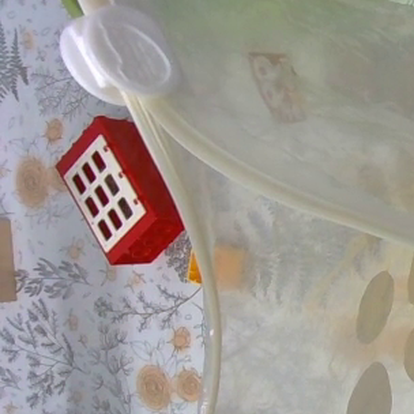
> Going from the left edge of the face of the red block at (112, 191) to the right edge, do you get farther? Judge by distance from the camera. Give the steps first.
Normal (right, down, forward): x=-0.76, y=-0.02, z=-0.65
Result: no
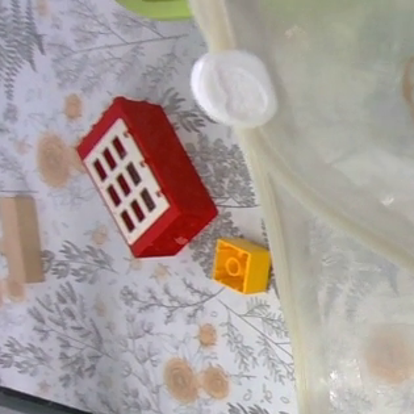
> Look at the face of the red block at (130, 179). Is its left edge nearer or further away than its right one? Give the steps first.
Normal (right, down, forward): x=-0.79, y=0.03, z=-0.61
Result: further away
